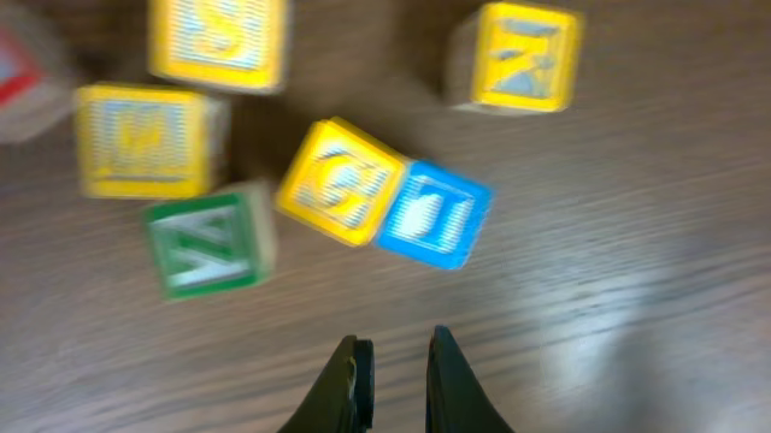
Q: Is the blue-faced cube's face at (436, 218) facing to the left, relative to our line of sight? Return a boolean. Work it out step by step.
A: Normal (right, down, forward): (0.17, 0.18, -0.97)
Result: false
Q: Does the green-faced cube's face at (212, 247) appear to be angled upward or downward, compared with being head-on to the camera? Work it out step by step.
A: Normal (right, down, forward): (0.21, 0.23, -0.95)
Result: downward
